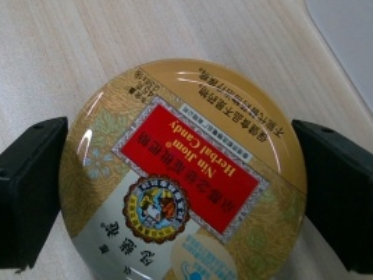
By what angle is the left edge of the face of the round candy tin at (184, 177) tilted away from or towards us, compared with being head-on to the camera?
towards us by 7°
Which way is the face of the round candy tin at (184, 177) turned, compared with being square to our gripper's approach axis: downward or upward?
upward
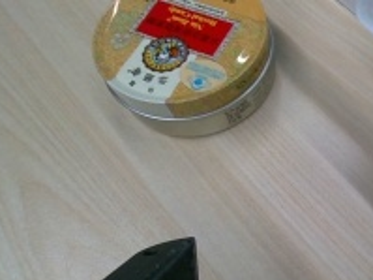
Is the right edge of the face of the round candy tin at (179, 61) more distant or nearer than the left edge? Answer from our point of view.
nearer
